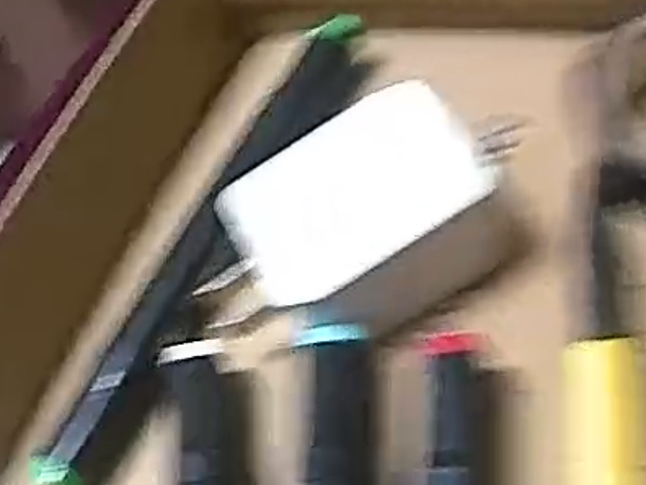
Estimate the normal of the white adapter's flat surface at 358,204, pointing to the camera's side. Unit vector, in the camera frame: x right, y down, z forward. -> [-0.37, -0.56, -0.74]
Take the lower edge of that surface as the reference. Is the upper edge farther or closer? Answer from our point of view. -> farther
